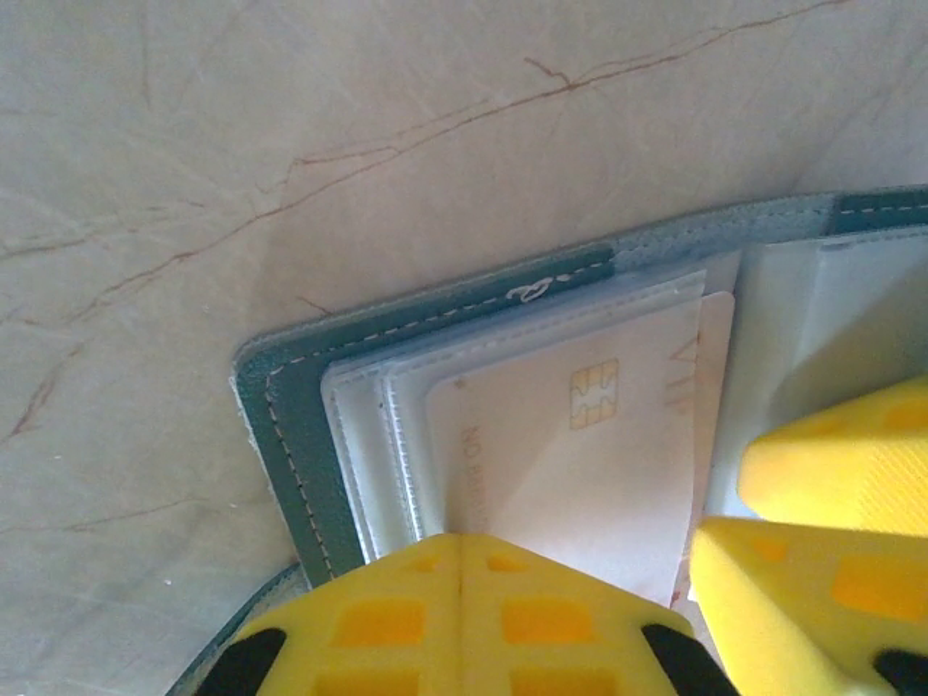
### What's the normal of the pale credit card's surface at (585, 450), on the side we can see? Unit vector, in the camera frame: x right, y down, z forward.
[0.39, 0.37, -0.85]

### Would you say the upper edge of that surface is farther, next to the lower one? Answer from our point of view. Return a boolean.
false

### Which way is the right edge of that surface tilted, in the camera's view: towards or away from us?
away from us

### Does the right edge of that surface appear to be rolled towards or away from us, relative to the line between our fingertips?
away from us

